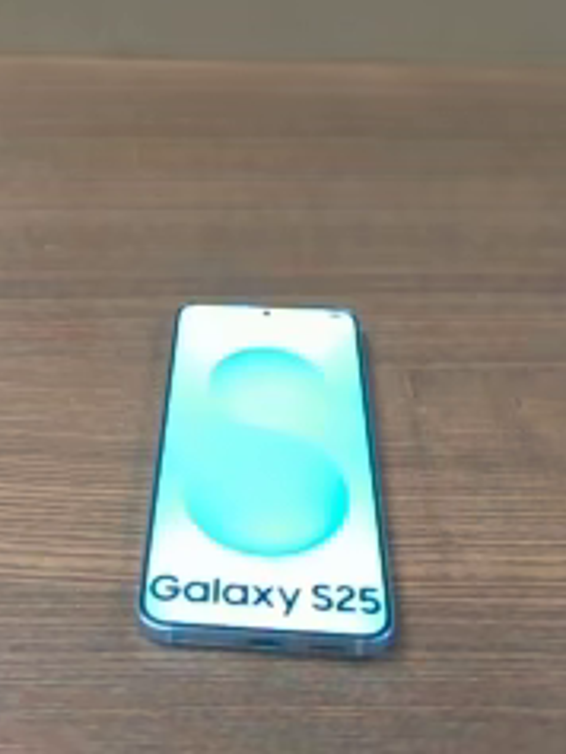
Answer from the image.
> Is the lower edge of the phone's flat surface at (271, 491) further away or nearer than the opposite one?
nearer
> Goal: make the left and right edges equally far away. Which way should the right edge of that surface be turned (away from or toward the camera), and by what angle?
turn it toward the camera by 4°
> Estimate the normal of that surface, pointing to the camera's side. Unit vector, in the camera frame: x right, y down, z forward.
x=0.05, y=-0.77, z=-0.64
